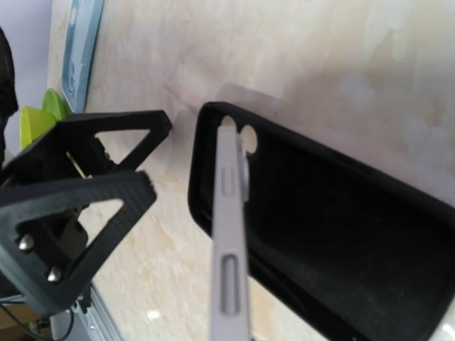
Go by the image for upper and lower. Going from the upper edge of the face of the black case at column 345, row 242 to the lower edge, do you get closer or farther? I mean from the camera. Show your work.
Normal (right, down, forward): x=-0.78, y=0.12, z=-0.61
Result: Farther.

